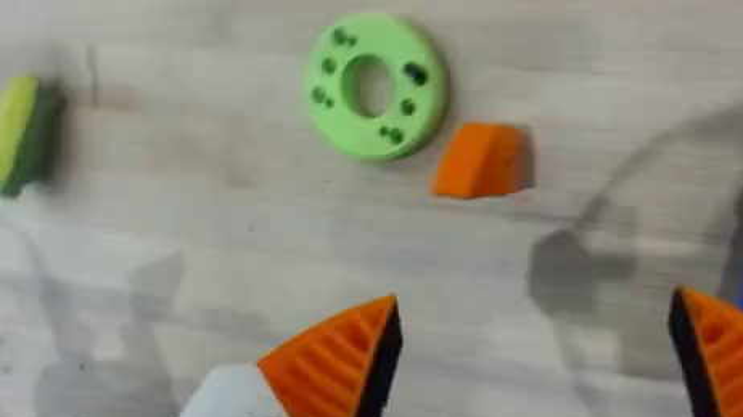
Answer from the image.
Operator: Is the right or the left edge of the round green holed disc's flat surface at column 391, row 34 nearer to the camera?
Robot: right
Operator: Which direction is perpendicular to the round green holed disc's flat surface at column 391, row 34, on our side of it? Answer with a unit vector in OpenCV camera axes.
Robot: [-0.46, 0.06, -0.88]
